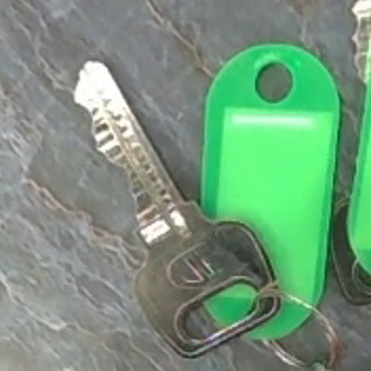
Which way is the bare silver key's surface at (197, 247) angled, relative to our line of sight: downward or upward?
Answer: downward
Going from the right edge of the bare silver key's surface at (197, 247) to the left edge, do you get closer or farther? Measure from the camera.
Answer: farther
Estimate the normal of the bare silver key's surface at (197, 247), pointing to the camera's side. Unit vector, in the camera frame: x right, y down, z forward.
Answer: [-0.17, 0.11, -0.98]
